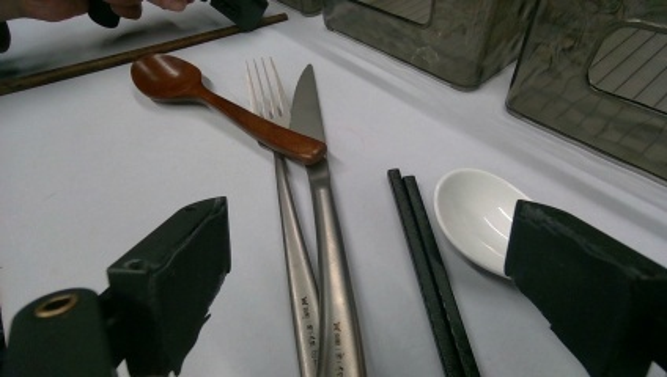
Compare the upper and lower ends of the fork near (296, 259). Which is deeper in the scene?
Upper

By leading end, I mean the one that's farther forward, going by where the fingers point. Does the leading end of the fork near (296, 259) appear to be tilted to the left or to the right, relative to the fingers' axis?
Left

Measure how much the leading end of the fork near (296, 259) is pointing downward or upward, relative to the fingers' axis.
Up by 31 degrees

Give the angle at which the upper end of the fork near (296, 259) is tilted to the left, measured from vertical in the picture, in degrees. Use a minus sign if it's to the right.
10

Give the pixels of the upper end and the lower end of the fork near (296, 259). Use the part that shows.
(278, 155) and (317, 375)

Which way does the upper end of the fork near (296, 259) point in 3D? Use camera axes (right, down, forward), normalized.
[-0.22, -0.73, 0.65]

